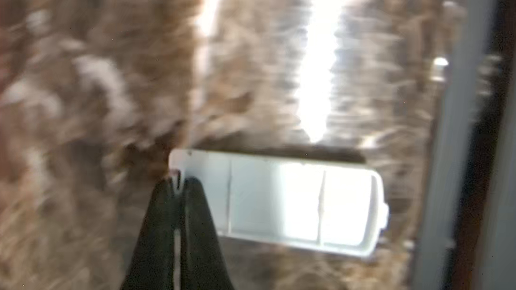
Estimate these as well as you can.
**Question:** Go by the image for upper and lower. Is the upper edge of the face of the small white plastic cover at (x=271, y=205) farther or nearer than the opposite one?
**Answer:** Nearer.

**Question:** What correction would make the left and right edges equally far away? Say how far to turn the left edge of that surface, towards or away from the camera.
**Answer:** Turn it away from the camera by 3 deg.

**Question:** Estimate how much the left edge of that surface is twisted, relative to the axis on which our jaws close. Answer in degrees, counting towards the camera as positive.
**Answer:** -13

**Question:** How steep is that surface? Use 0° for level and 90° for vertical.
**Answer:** 9 deg.

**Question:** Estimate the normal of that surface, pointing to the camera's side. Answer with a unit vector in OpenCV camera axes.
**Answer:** [0.02, 0.37, -0.93]

